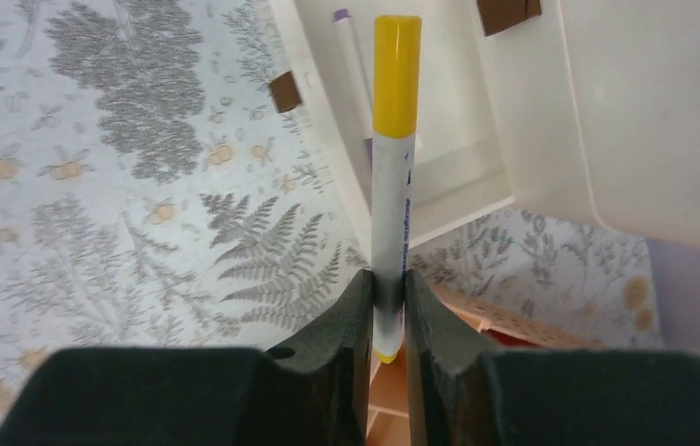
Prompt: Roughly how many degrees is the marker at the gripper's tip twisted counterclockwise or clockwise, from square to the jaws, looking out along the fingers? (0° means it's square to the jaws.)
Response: Clockwise by 2°

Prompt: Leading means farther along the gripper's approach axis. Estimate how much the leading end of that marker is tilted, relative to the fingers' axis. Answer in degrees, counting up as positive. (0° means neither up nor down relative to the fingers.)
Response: 70

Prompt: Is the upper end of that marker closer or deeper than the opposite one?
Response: Closer

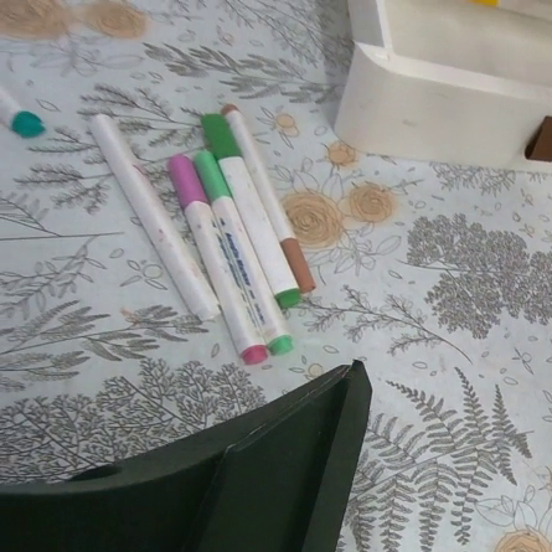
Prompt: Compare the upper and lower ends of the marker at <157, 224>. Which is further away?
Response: The upper end

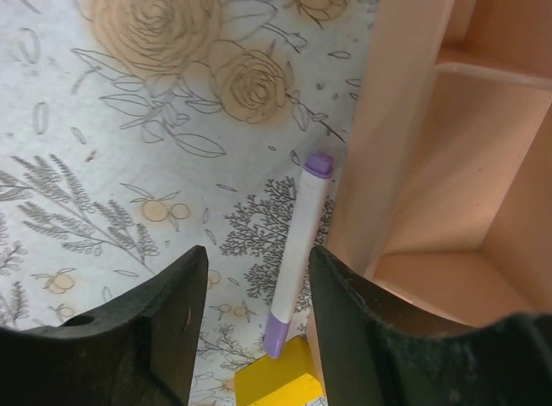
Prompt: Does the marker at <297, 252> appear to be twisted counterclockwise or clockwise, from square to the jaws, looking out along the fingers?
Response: Clockwise

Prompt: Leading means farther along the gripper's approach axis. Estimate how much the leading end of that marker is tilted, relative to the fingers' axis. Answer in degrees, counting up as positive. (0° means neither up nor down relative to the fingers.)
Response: 70

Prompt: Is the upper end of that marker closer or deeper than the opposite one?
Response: Closer

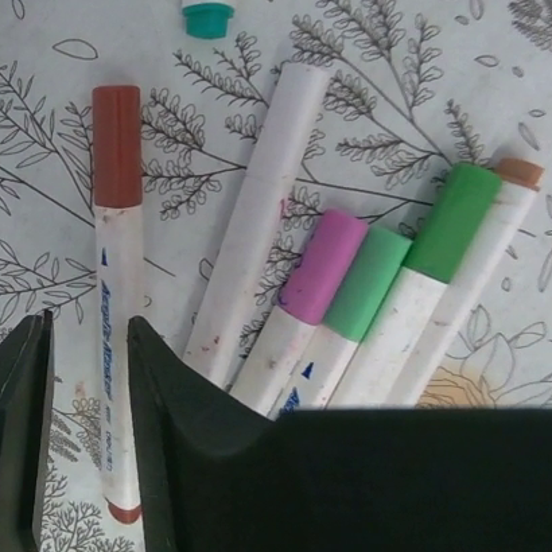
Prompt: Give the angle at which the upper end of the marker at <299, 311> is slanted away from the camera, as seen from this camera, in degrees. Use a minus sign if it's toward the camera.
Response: -7

